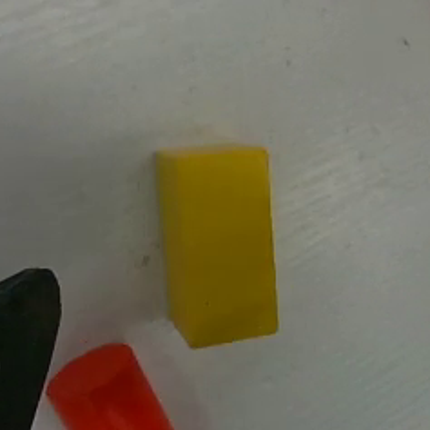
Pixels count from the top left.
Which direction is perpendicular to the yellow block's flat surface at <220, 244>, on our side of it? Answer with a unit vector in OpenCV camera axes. x=0.18, y=0.14, z=-0.97
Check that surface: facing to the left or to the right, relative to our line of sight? Right
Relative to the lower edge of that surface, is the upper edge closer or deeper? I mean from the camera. Closer
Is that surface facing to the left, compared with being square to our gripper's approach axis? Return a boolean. False
